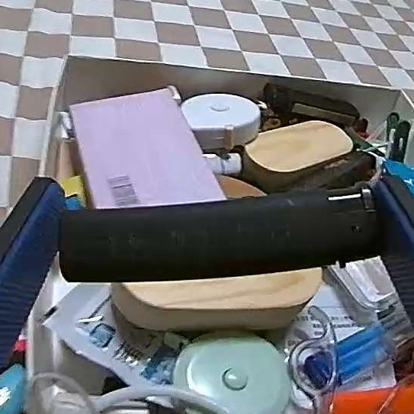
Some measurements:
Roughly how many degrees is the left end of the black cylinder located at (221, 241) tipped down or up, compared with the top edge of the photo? Down by 5°
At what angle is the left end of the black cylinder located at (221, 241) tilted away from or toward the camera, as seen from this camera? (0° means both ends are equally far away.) Away by 4°
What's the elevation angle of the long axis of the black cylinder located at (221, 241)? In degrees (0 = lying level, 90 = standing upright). 21°
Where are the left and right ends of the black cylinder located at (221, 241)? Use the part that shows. (58, 249) and (382, 219)
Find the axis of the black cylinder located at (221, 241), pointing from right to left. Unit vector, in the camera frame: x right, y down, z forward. (-0.99, 0.10, 0.08)
